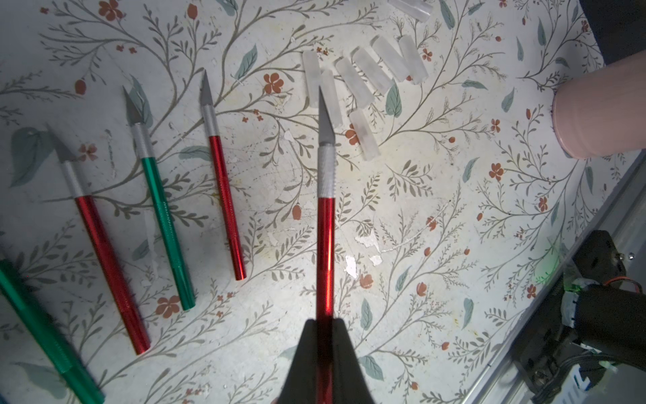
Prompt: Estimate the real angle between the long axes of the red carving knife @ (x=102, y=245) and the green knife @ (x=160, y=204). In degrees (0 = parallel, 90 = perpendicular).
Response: 4°.

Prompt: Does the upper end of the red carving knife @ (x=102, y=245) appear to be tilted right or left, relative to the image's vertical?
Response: Left.

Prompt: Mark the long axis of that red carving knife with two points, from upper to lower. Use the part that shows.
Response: (x=54, y=126) and (x=145, y=351)

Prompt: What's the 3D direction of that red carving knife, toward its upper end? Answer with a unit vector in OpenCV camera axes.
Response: (-0.33, -0.94, -0.07)

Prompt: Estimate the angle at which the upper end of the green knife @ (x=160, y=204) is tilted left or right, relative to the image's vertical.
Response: 16° left.

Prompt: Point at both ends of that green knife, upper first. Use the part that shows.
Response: (x=127, y=88) and (x=190, y=308)

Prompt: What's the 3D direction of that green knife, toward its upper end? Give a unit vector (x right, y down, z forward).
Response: (-0.27, -0.96, -0.04)

